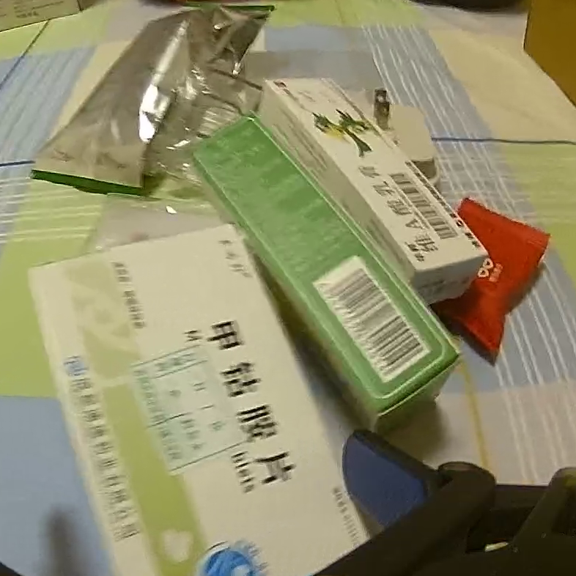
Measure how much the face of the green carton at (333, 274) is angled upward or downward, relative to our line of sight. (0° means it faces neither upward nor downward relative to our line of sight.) 24° upward
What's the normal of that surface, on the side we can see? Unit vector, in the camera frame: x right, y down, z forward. [-0.11, -0.39, -0.92]
